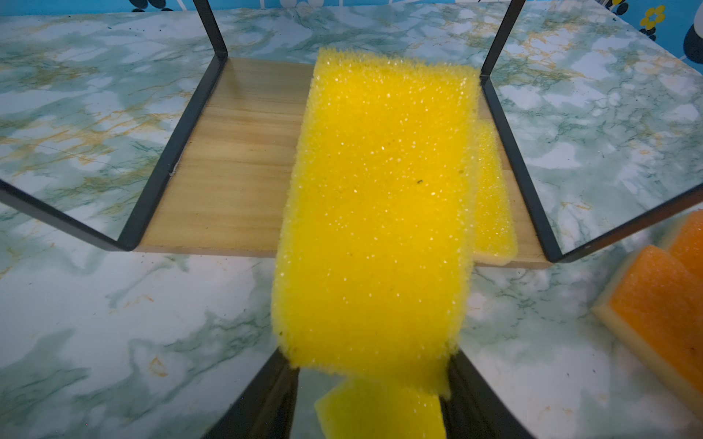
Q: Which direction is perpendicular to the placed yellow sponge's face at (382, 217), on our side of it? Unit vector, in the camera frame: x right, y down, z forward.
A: x=-0.04, y=-0.19, z=-0.98
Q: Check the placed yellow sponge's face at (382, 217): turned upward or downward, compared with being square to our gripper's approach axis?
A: Up.
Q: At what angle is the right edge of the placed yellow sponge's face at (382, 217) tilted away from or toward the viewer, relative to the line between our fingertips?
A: 0°.
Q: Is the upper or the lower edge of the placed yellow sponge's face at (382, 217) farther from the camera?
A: Upper.
